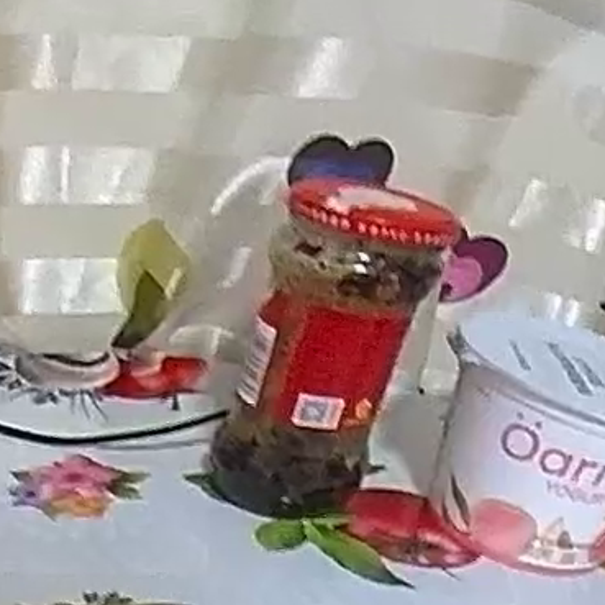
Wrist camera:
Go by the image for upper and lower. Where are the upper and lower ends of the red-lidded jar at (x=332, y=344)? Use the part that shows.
(x=403, y=178) and (x=272, y=516)

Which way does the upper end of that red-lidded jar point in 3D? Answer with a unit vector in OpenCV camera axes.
[0.27, -0.92, -0.30]

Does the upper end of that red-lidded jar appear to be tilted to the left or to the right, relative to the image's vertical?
Right.

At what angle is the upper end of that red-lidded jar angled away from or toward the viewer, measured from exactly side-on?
20° toward.

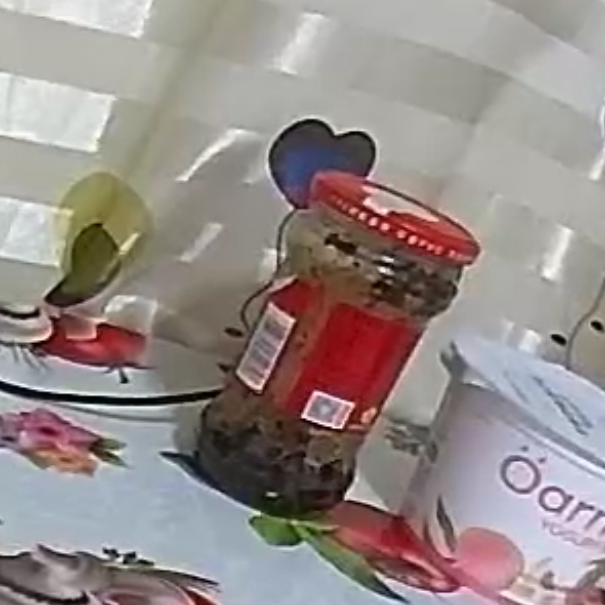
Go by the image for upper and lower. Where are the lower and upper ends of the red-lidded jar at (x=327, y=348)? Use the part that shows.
(x=251, y=506) and (x=405, y=193)

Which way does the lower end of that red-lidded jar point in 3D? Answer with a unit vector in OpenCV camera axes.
[-0.39, 0.89, 0.24]

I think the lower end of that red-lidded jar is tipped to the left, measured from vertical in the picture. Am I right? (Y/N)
Y

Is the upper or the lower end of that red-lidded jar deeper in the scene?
Lower.

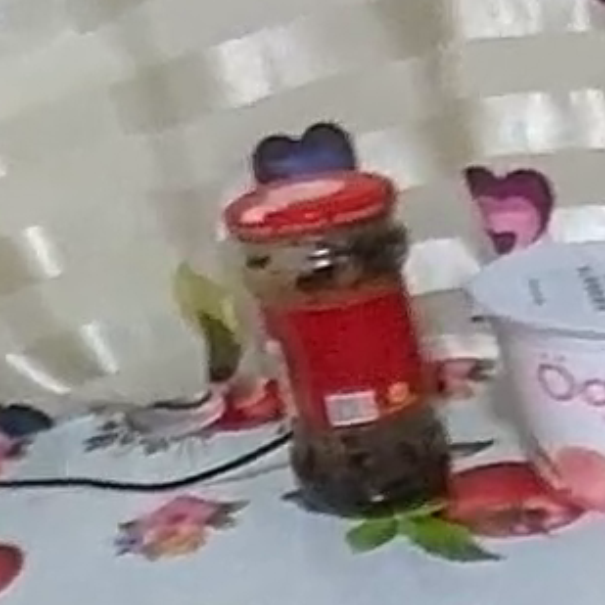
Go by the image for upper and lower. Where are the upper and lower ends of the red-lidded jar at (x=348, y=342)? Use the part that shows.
(x=304, y=175) and (x=387, y=512)

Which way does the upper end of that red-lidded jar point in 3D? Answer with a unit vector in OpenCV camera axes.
[-0.22, -0.92, -0.32]

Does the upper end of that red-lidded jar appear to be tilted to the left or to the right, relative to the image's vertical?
Left.

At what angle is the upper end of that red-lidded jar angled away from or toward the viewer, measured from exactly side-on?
21° toward.

